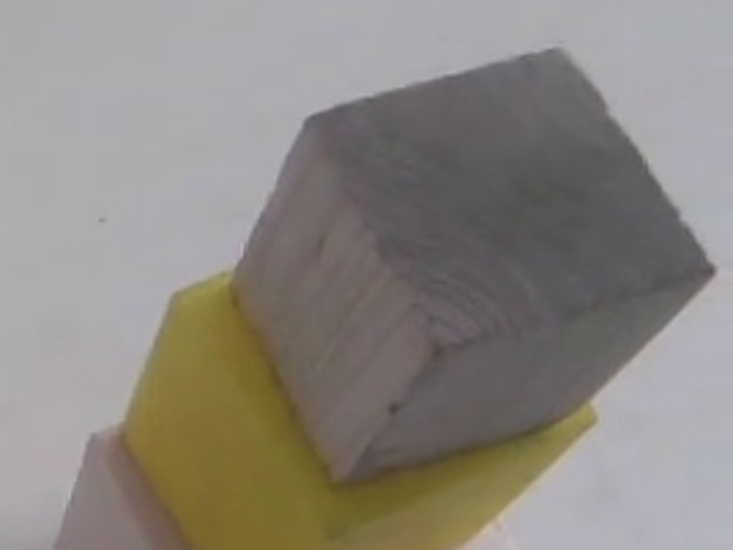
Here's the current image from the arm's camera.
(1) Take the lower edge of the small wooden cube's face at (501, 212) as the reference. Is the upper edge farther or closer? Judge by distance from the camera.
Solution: farther
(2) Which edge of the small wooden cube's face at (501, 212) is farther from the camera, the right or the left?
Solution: right
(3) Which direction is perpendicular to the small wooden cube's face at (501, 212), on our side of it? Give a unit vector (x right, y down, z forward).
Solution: x=0.31, y=-0.55, z=-0.78
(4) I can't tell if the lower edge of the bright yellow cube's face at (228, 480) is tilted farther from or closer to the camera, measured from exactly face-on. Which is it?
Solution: farther
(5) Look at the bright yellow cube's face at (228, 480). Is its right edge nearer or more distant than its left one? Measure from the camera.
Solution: nearer
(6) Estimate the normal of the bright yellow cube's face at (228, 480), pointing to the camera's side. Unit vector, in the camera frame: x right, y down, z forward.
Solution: x=-0.77, y=0.31, z=-0.55
